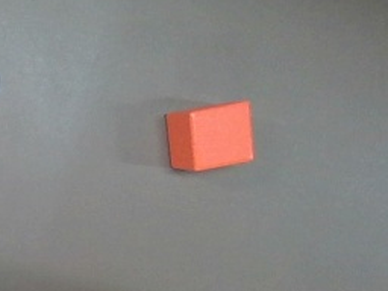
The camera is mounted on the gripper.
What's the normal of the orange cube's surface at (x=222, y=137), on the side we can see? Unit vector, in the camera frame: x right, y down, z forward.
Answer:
(0.44, 0.05, -0.90)
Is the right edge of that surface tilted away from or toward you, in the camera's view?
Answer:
Away from me
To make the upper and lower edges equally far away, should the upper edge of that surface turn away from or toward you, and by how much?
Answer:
Turn it 2 degrees away from me
